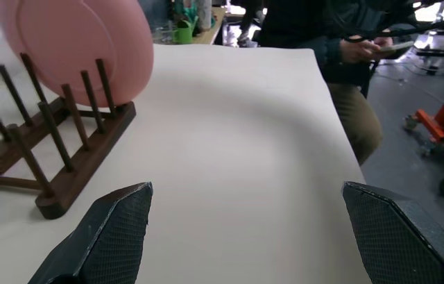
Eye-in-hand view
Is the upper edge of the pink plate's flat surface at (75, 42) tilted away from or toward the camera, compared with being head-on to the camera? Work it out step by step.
Normal (right, down, forward): [-0.15, 0.58, -0.80]
Result: toward

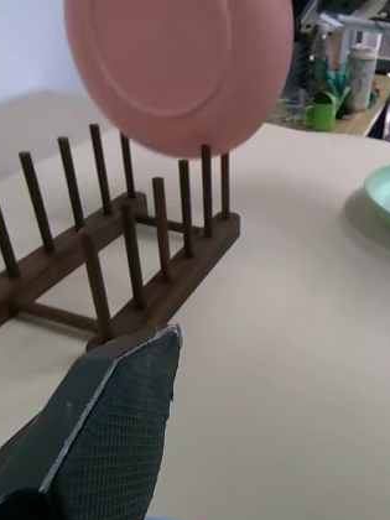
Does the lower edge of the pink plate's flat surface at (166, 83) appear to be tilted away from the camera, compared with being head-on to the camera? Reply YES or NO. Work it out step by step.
Normal (right, down, forward): [-0.49, 0.46, -0.74]
Result: YES

